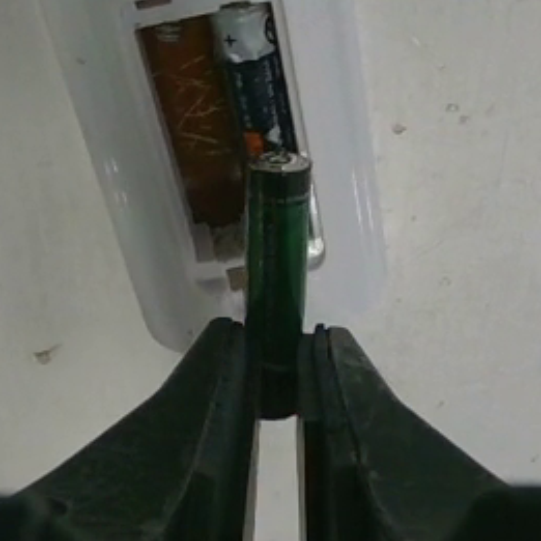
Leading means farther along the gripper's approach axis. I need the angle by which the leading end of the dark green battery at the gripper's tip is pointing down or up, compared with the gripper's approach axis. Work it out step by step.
Ends: upper x=277, y=152; lower x=274, y=417
Axis, lower to upper (right, down, forward): [0.01, -0.94, -0.33]
Fingers: [0.01, -0.79, 0.61]
Result: 57° up.

